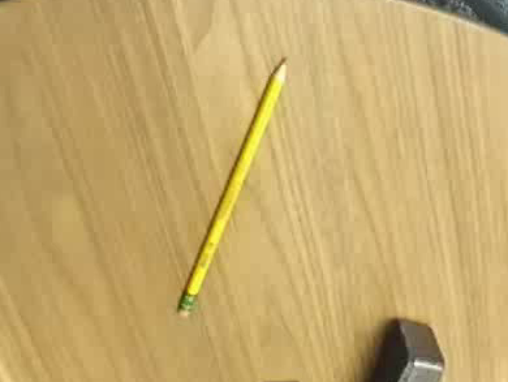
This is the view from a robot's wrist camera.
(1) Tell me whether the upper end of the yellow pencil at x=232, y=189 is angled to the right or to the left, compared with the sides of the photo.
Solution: right
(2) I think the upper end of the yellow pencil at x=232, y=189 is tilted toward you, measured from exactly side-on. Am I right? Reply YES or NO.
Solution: YES
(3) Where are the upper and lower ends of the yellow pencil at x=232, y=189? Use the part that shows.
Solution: x=284, y=61 and x=181, y=315
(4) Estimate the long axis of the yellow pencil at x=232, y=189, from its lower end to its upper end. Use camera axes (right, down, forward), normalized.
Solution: [0.36, -0.86, -0.35]
